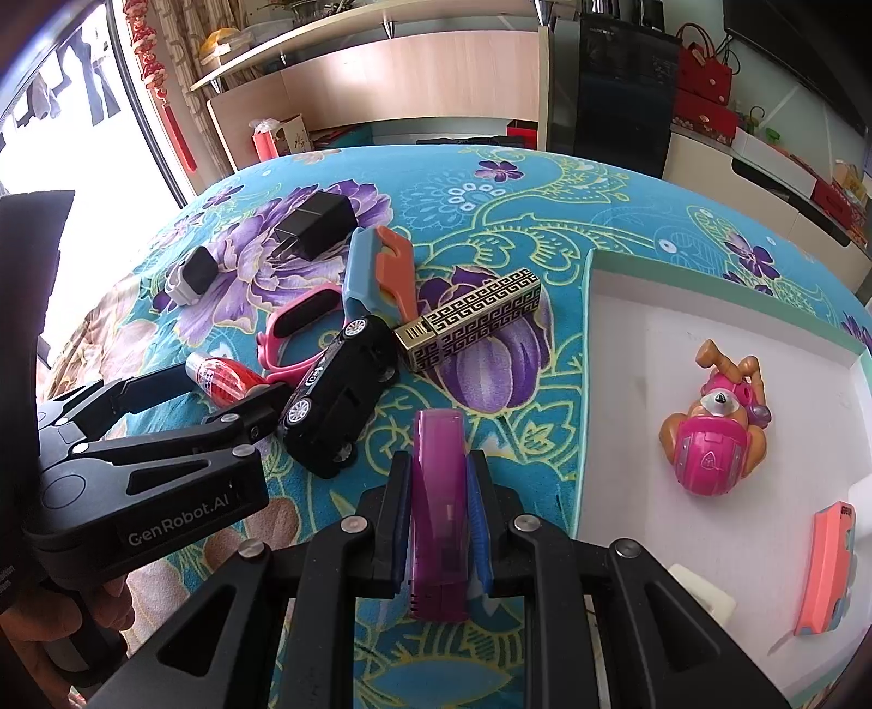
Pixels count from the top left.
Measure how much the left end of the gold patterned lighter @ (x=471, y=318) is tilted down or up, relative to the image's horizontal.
29° down.
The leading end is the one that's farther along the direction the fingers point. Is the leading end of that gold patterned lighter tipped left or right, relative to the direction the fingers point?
Right.
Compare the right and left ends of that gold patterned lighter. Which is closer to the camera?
The left end.
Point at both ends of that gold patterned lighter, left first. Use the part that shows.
(x=402, y=357) and (x=539, y=281)
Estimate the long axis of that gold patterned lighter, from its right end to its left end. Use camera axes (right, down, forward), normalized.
[-0.84, 0.49, -0.25]
